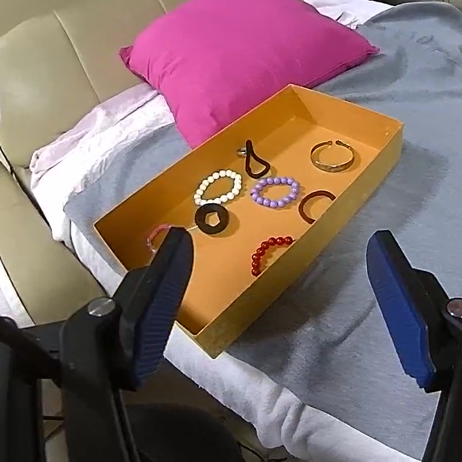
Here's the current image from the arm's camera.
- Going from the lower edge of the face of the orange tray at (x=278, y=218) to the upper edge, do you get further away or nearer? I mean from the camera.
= Further away
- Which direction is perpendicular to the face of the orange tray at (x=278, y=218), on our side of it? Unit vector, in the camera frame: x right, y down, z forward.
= (-0.18, -0.61, -0.77)
